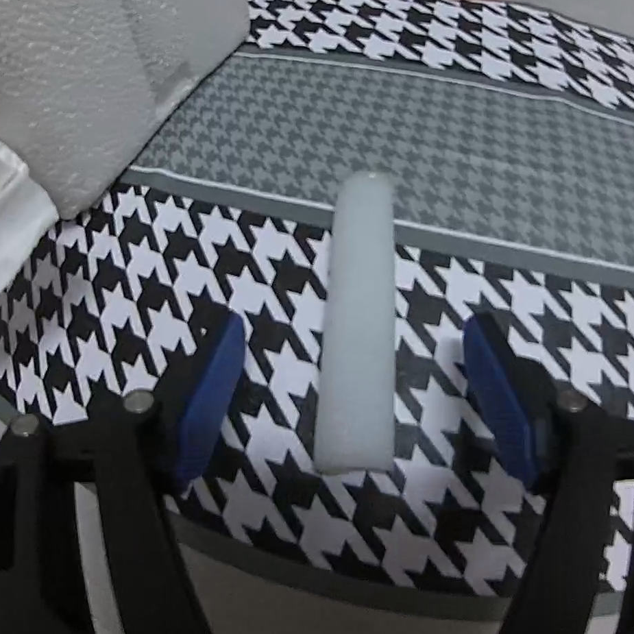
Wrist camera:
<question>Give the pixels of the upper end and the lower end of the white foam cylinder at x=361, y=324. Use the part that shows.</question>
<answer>x=367, y=172 and x=354, y=475</answer>
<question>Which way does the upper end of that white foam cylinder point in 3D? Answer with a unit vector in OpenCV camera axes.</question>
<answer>(0.09, -0.93, 0.35)</answer>
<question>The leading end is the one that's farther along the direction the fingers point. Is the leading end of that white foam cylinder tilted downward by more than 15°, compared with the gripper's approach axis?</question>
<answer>Nope.</answer>
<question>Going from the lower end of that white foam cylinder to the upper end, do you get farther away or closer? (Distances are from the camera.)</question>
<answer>Farther away.</answer>
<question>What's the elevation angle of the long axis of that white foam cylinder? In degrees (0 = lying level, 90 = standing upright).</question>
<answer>3°.</answer>
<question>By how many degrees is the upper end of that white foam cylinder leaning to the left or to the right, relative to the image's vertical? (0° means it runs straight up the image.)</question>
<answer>2° to the right.</answer>
